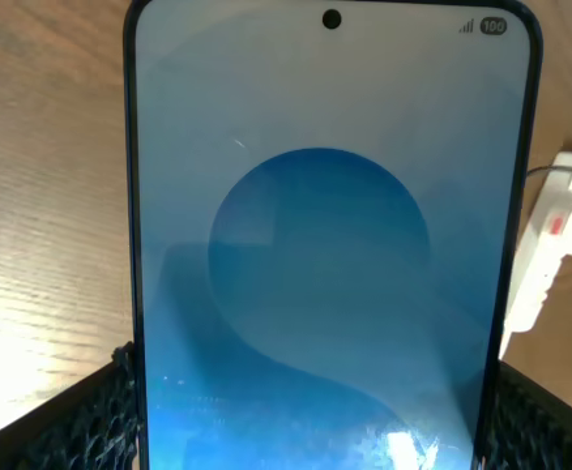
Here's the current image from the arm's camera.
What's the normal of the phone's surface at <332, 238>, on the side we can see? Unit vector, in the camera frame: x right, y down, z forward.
(-0.12, 0.22, -0.97)

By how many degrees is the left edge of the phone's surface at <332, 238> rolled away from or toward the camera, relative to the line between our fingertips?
away from the camera by 3 deg

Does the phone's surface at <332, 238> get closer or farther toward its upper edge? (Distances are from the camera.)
closer

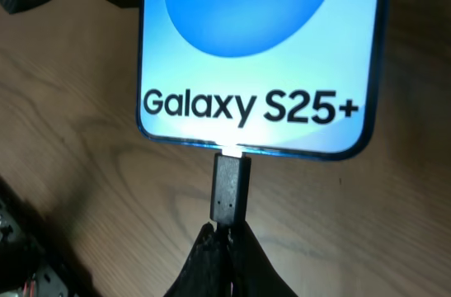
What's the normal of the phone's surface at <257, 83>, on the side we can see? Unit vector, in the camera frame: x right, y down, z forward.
(-0.36, 0.08, -0.93)

